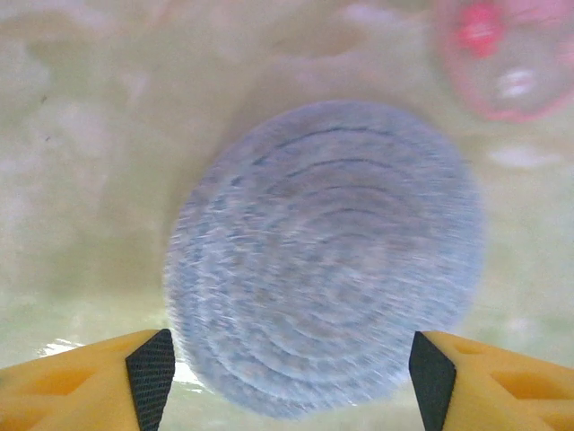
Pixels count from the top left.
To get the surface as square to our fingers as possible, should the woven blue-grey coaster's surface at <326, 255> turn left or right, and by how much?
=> turn it 14 degrees left
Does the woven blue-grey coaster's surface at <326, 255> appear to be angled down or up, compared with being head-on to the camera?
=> down
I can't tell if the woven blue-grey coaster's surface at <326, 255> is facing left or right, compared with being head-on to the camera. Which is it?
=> right
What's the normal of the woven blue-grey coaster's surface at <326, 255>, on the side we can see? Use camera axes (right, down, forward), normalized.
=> (0.21, 0.24, -0.95)
